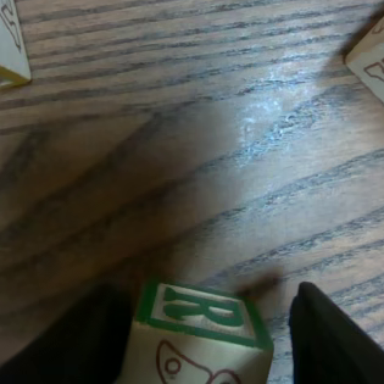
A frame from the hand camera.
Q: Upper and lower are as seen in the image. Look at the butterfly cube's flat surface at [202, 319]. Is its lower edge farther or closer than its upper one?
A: closer
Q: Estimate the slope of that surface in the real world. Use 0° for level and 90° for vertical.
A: 90°
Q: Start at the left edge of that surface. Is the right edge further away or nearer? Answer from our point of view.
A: further away
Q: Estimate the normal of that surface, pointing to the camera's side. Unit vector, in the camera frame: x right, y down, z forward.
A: [0.21, -0.97, -0.09]
